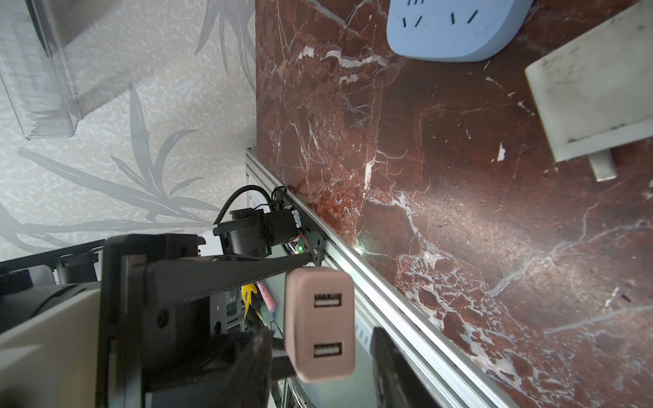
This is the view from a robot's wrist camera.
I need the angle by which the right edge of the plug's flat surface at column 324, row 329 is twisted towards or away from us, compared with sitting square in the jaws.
10 deg away.
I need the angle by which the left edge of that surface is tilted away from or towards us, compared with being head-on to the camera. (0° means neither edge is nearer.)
13 deg towards.
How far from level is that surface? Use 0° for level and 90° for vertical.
70 deg.
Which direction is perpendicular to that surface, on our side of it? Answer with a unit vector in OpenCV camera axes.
[0.22, -0.17, -0.96]
